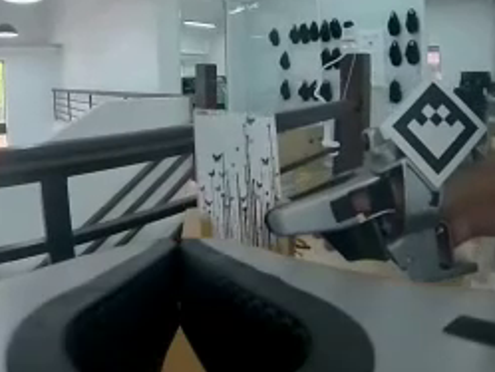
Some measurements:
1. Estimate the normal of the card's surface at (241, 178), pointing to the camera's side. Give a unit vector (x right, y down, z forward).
x=0.54, y=0.09, z=-0.84
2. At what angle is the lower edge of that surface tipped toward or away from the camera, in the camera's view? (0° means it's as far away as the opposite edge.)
4° away.
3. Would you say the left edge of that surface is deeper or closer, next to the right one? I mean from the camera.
Closer.
